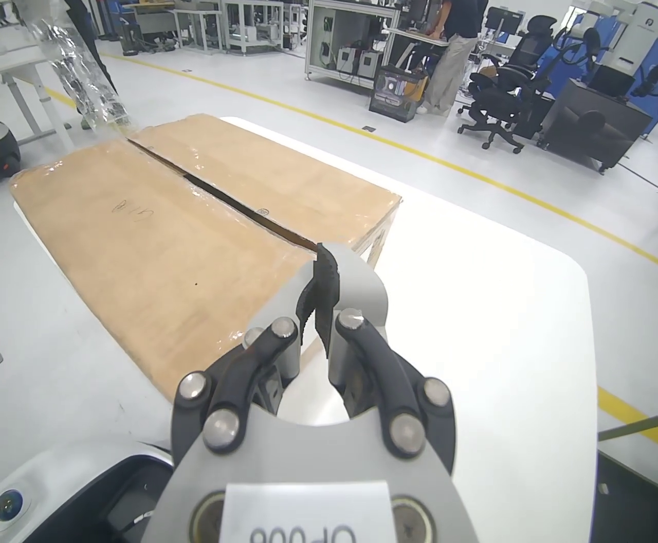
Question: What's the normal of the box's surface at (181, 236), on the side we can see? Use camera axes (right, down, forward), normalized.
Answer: x=0.11, y=-0.61, z=-0.78

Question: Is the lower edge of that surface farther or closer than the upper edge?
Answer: Closer

